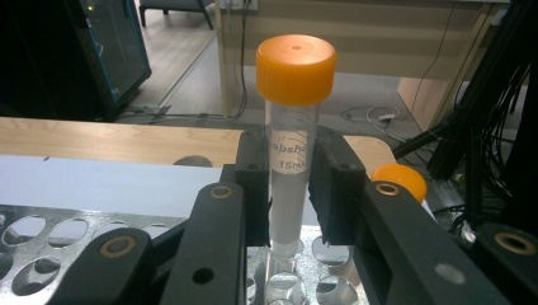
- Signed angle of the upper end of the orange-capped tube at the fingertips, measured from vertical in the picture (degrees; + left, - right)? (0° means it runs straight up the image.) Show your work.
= Ends: upper (297,35); lower (283,257)
Result: -4
